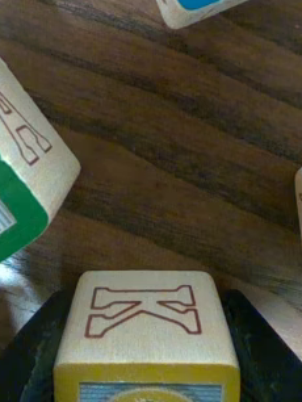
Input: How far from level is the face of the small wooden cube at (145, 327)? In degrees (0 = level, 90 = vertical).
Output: 89 degrees
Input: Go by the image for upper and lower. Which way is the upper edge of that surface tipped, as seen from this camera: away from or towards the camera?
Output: away
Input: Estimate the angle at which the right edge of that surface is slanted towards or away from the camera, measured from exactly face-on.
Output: 6 degrees away
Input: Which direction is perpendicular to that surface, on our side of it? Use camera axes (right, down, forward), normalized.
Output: [0.06, -0.94, -0.32]
